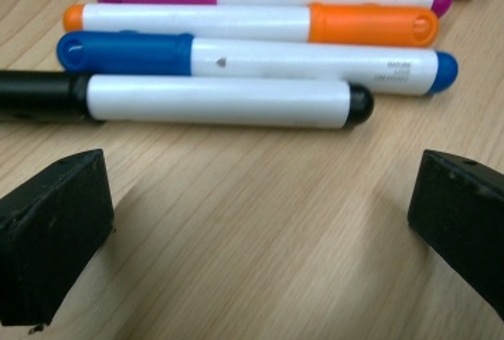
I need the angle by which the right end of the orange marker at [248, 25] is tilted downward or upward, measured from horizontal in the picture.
2 degrees down
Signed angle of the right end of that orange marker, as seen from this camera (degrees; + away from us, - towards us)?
2
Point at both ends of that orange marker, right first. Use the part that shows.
[437, 32] and [63, 20]
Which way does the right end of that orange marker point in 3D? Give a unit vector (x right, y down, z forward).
x=1.00, y=0.03, z=0.05
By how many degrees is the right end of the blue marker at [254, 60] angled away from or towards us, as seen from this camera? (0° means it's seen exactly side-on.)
5 degrees away
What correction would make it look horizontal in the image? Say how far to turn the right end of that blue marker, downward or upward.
Turn it 4 degrees up
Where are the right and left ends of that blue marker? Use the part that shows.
[457, 74] and [57, 48]
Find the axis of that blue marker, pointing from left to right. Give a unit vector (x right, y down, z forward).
x=1.00, y=0.05, z=0.08
